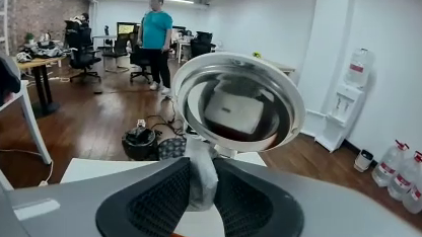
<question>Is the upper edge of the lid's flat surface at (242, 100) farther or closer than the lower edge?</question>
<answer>closer</answer>
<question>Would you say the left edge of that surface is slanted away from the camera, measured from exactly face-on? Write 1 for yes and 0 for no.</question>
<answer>1</answer>
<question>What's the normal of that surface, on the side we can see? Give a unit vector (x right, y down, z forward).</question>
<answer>(-0.38, 0.70, -0.61)</answer>
